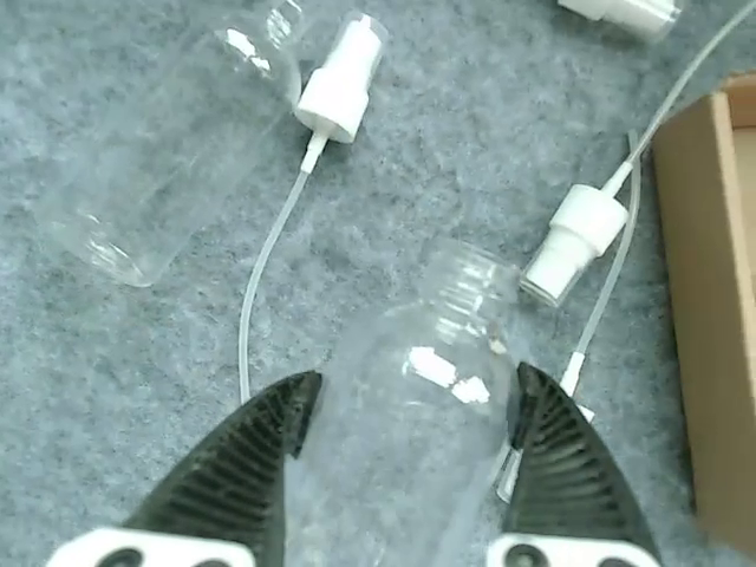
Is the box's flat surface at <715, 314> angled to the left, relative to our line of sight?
Yes
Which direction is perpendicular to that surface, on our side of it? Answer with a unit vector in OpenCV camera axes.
x=-1.00, y=0.07, z=-0.01
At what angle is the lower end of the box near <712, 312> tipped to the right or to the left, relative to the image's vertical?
Right by 3°
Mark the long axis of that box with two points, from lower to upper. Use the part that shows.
<724, 552> and <697, 84>
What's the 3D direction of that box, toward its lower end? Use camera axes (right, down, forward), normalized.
x=0.05, y=1.00, z=-0.02
